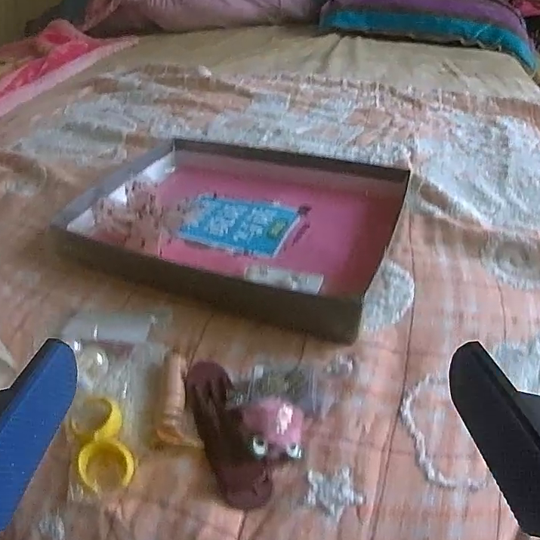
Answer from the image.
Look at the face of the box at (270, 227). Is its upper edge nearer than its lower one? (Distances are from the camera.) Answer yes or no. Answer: No
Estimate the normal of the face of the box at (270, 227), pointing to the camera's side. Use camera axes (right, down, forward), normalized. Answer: x=-0.04, y=-0.79, z=-0.61
